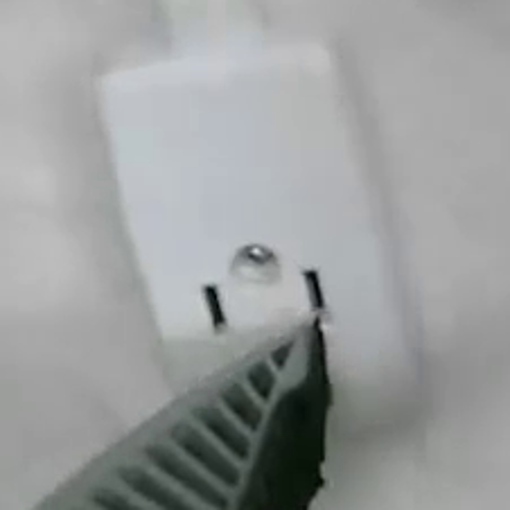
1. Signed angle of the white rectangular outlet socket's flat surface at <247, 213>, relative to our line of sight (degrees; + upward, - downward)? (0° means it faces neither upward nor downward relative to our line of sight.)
-28
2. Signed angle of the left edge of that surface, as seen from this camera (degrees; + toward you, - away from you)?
-5
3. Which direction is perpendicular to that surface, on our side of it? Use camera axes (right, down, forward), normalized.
[-0.07, 0.50, -0.86]
